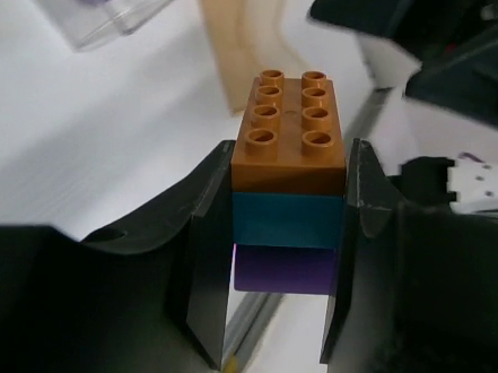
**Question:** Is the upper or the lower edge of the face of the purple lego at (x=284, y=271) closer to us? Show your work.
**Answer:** Normal (right, down, forward): [-0.01, 0.38, -0.92]
Result: The upper edge

